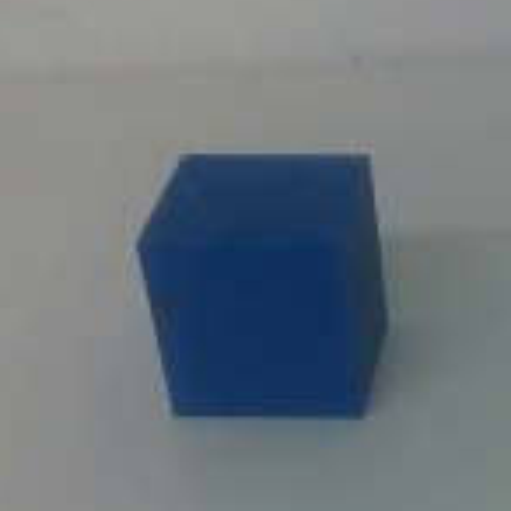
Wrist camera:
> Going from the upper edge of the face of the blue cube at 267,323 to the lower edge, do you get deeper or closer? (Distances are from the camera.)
deeper
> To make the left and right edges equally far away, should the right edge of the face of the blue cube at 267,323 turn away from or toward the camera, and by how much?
turn it away from the camera by 11 degrees
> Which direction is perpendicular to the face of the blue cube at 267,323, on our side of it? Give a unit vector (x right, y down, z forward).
x=-0.16, y=0.57, z=-0.81
